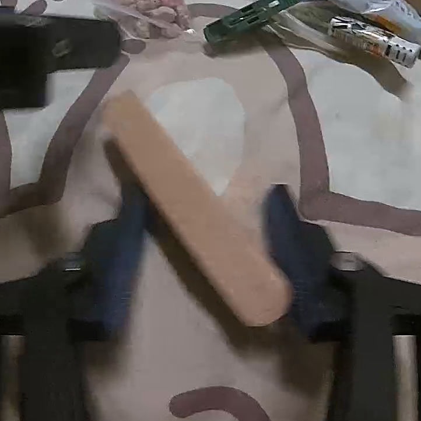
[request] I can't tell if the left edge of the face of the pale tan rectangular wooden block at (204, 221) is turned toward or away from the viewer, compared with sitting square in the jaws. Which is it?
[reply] Away from the viewer
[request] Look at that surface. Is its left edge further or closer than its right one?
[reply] Further
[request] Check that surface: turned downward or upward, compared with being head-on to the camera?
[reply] Upward
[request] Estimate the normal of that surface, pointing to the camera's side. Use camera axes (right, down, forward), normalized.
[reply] (-0.14, -0.32, -0.94)
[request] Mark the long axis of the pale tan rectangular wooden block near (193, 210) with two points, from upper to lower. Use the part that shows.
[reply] (112, 98) and (280, 317)
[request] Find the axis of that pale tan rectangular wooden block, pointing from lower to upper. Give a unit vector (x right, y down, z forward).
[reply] (-0.58, -0.74, 0.34)
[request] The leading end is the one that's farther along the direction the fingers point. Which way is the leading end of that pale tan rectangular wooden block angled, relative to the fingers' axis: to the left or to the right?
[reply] To the left
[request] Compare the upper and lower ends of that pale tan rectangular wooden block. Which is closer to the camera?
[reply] The lower end
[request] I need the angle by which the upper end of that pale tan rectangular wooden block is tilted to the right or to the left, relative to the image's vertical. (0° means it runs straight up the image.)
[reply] 37 degrees to the left
